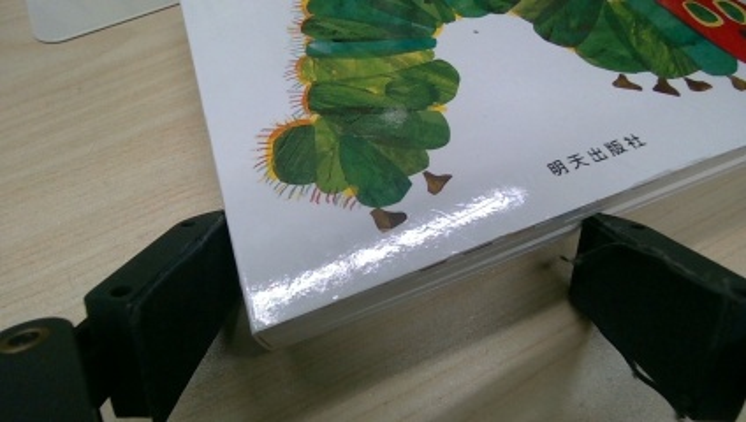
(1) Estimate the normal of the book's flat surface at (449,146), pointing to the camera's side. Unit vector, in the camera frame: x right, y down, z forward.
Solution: [-0.02, -0.43, -0.90]
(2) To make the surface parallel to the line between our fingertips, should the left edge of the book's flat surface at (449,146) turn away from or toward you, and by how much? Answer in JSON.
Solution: {"turn": "toward", "degrees": 1}
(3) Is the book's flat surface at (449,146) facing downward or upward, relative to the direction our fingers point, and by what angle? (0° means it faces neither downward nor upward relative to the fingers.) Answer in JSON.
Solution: {"direction": "up", "degrees": 43}
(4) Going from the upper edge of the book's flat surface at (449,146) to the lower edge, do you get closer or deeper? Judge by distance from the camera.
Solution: closer
